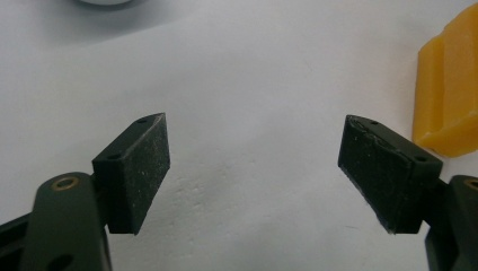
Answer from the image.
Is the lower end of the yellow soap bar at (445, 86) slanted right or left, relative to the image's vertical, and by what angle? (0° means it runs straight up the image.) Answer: 2 degrees left
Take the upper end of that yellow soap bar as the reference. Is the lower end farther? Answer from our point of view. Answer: no
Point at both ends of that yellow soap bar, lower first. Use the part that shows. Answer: (442, 156) and (448, 11)
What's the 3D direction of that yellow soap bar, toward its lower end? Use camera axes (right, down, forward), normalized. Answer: [-0.35, 0.86, -0.38]
